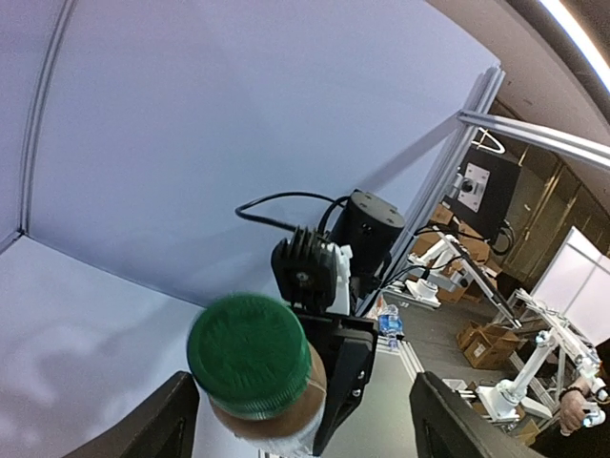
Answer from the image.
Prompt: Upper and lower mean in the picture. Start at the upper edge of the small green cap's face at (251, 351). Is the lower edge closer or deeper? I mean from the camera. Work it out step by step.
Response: Normal (right, down, forward): (-0.02, -0.56, -0.83)
Result: Closer

